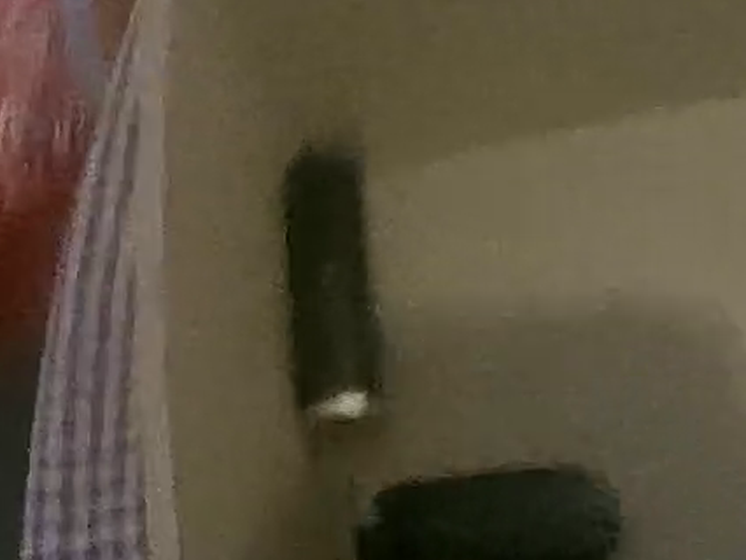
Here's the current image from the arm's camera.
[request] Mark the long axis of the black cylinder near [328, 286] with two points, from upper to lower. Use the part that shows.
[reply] [319, 145] and [343, 427]
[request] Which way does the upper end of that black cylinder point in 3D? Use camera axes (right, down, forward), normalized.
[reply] (-0.09, -0.85, 0.51)
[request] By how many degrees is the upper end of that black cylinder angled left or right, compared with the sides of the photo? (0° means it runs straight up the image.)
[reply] 5 degrees left
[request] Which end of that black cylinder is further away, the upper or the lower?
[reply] the upper end
